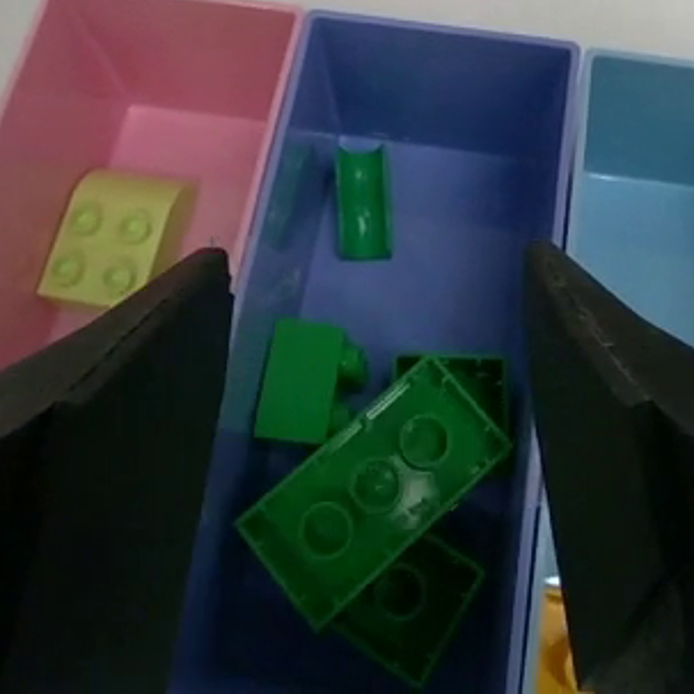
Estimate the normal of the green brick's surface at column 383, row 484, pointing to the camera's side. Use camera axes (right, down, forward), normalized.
x=-0.05, y=-0.28, z=-0.96
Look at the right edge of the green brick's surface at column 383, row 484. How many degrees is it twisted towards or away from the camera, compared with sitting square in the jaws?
2° away
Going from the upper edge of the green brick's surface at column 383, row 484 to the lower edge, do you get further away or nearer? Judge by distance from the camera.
Nearer
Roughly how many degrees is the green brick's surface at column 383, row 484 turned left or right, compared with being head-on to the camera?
1° left
